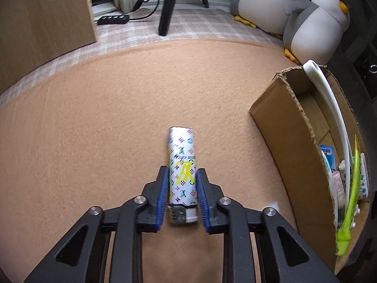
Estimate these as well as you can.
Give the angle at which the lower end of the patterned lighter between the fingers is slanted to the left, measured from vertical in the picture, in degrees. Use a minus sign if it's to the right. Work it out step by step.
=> Ends: lower column 183, row 223; upper column 181, row 126
Result: -1
